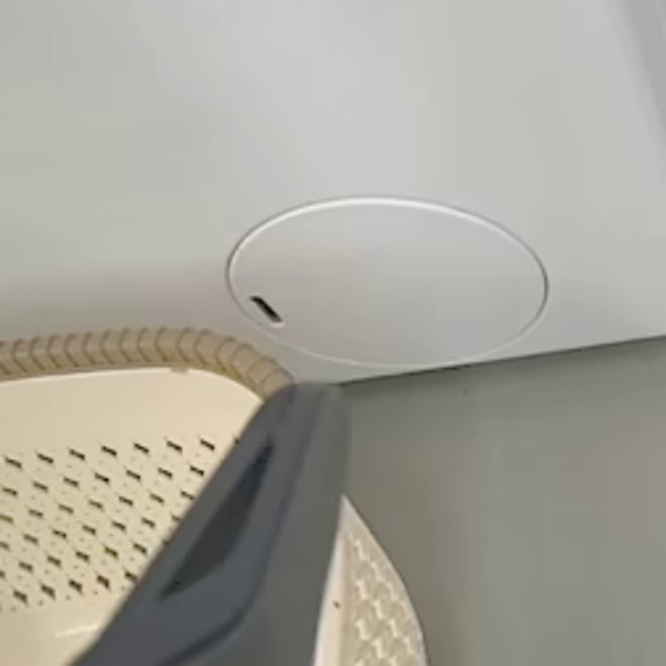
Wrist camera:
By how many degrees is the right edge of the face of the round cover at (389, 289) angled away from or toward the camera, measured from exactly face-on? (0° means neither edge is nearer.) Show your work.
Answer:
Normal (right, down, forward): [-0.09, 0.86, -0.51]
Result: Toward by 7 degrees.
